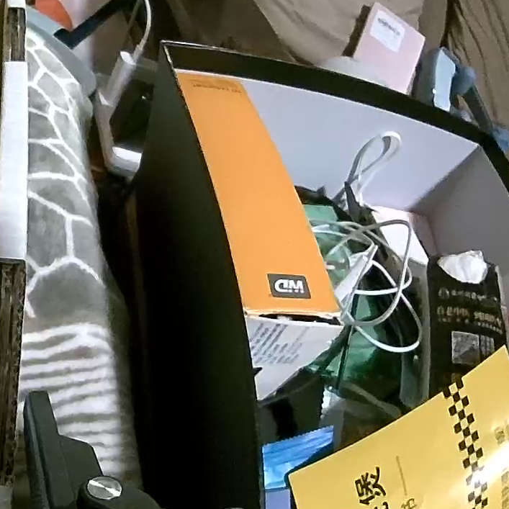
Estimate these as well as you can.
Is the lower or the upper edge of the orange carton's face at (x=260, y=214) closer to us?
Lower
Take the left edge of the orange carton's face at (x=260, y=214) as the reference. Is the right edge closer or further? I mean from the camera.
Further
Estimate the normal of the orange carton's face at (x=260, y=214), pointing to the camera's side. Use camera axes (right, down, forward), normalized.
[0.37, -0.62, -0.69]
